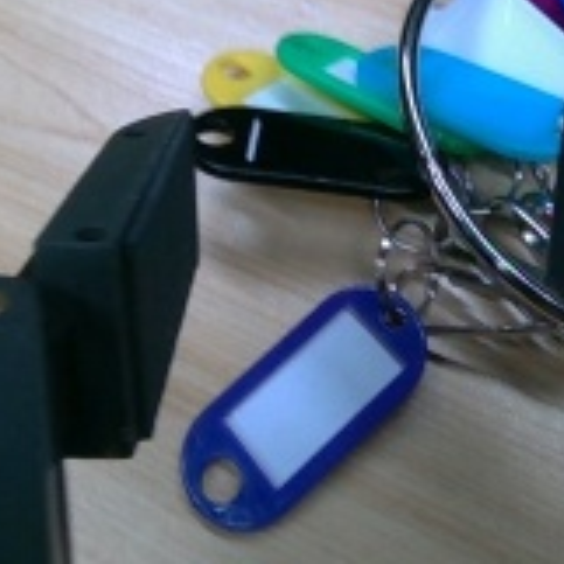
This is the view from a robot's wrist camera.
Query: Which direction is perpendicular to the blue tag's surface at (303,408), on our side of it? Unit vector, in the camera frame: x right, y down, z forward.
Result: [-0.17, -0.26, -0.95]
